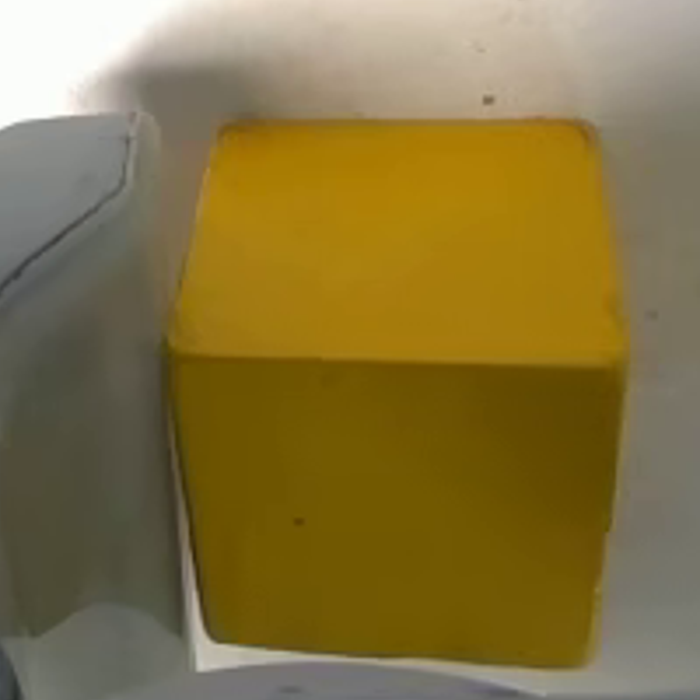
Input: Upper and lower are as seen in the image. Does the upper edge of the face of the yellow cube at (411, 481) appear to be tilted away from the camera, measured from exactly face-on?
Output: No.
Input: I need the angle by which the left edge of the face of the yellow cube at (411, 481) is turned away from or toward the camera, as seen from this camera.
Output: Away from the camera by 3°.
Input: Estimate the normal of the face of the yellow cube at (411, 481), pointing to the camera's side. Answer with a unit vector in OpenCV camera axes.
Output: x=-0.07, y=0.57, z=-0.82
